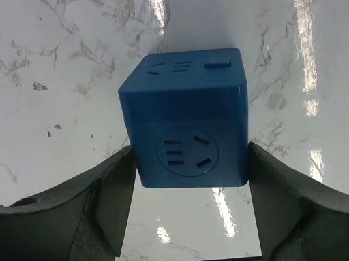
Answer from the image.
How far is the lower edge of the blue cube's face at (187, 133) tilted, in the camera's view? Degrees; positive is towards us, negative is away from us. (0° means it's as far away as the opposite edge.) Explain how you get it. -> Normal (right, down, forward): x=-0.15, y=0.53, z=-0.84
Result: -33
